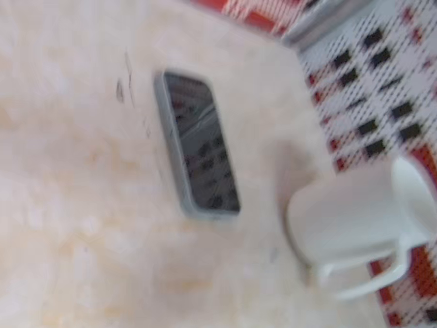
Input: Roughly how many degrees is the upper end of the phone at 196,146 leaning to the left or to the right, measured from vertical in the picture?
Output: To the left by 13°.
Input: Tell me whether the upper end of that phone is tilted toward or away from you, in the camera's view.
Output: Away from me.
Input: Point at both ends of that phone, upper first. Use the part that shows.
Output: 177,63 and 213,222
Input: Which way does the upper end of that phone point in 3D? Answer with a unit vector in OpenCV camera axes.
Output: [-0.27, -0.88, 0.39]
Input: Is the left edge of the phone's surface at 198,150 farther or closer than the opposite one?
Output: Closer.
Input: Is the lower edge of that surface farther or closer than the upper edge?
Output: Closer.
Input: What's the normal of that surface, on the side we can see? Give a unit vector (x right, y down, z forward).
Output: [0.75, -0.44, -0.49]
